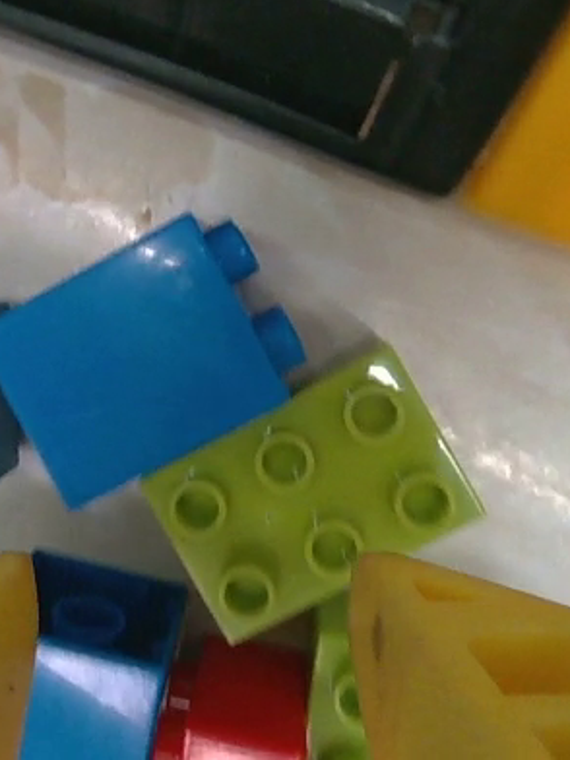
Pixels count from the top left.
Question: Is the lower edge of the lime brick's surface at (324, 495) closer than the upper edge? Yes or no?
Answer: no

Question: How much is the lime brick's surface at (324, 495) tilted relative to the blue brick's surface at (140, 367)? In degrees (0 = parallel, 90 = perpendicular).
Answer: 1°

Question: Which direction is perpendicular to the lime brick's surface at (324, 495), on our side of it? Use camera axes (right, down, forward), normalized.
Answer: x=0.01, y=0.11, z=-0.99

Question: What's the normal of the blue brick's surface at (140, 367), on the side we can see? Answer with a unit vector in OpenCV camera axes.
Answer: x=0.00, y=0.13, z=-0.99

